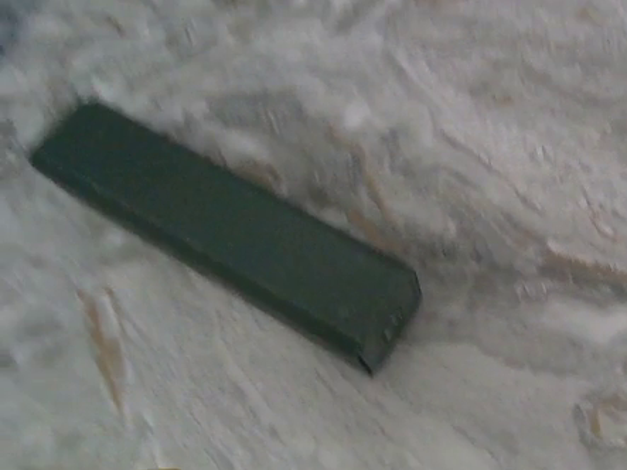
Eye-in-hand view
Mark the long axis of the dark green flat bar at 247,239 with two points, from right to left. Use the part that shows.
403,333 and 53,121
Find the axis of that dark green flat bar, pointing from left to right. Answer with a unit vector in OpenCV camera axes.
(0.76, 0.45, -0.46)
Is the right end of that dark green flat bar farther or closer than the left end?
closer
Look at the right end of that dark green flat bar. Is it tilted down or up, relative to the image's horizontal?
down
